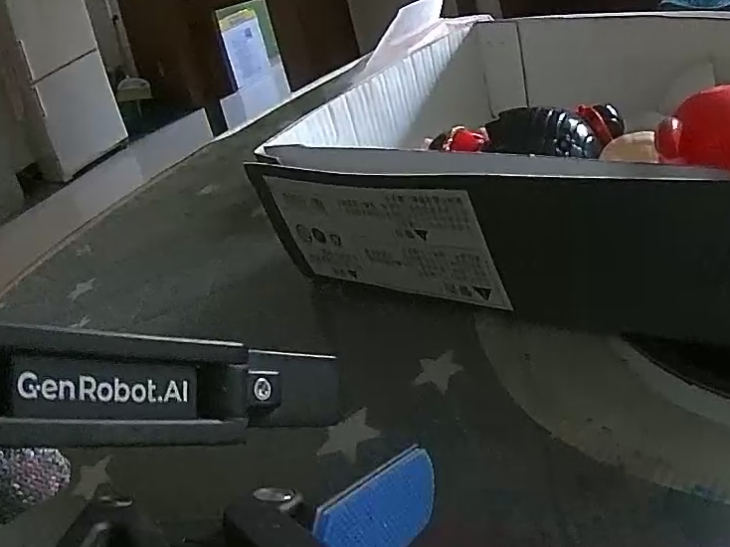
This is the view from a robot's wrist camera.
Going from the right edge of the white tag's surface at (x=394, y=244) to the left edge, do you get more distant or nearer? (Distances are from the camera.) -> More distant.
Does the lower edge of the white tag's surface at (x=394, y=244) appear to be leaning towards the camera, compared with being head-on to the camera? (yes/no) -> No.
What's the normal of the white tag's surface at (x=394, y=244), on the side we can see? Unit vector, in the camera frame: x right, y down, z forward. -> x=-0.58, y=0.67, z=-0.46
